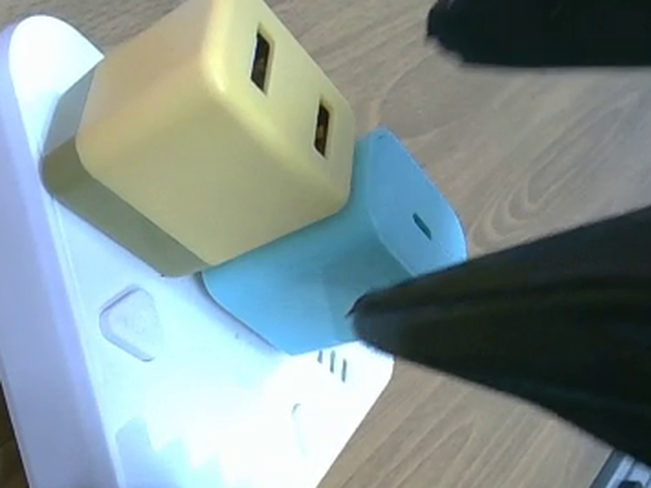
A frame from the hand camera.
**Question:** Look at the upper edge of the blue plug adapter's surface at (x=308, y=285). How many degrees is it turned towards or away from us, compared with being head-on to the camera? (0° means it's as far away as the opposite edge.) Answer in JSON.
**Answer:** {"direction": "towards", "degrees": 54}

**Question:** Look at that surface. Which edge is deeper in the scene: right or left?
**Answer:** The left edge

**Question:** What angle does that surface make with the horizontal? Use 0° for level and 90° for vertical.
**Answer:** 79°

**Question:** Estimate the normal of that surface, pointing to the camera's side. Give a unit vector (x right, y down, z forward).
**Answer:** x=-0.11, y=0.77, z=-0.63

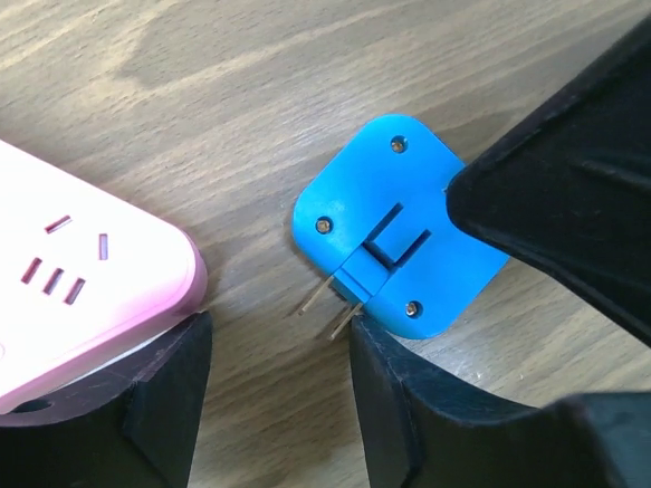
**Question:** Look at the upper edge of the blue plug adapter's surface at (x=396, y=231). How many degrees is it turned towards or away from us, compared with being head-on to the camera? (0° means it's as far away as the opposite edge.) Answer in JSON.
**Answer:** {"direction": "away", "degrees": 5}

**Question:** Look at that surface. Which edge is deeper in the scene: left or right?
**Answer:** The right edge

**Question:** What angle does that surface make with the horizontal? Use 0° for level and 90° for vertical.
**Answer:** 0°

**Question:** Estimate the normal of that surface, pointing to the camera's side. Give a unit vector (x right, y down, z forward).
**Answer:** x=0.12, y=-0.07, z=-0.99

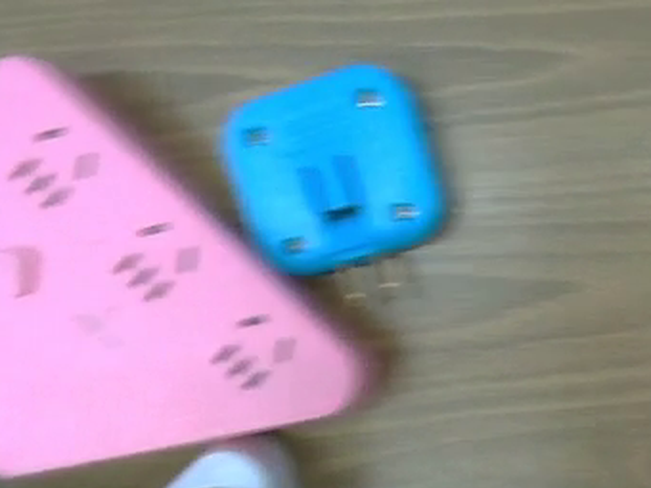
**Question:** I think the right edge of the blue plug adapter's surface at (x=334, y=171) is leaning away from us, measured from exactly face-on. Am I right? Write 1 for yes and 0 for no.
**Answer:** 0

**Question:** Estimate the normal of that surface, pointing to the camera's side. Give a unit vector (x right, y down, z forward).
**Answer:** x=-0.38, y=0.04, z=-0.93

